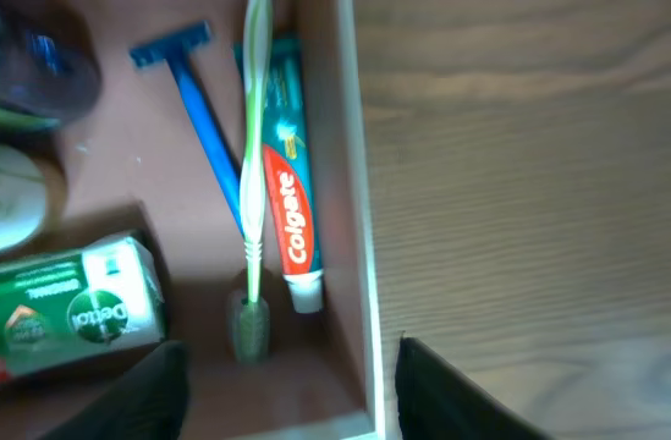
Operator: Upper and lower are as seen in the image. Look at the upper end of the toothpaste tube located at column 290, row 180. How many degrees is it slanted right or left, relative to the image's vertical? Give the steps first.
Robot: Ends: upper column 275, row 39; lower column 304, row 313
Result: Left by 6 degrees.
